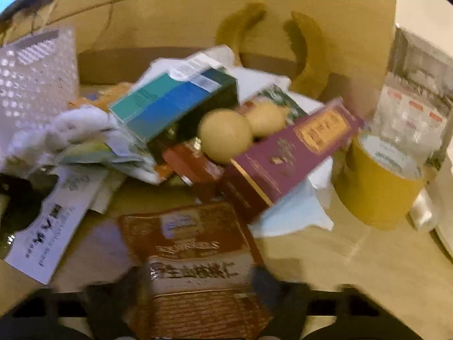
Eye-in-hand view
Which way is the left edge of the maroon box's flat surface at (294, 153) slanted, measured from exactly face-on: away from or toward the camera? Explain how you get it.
Normal (right, down, forward): [0.22, -0.50, -0.83]
Result: Toward the camera
